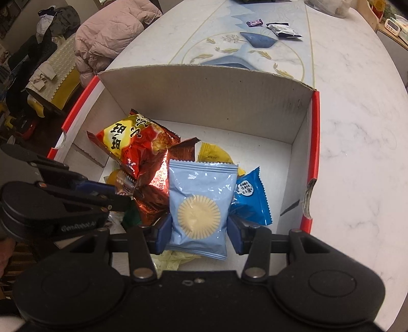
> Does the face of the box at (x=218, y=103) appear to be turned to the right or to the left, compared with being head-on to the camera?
Left.
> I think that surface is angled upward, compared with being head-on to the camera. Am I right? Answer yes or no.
No.
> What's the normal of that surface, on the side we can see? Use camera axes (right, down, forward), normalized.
(-0.30, 0.87, -0.38)
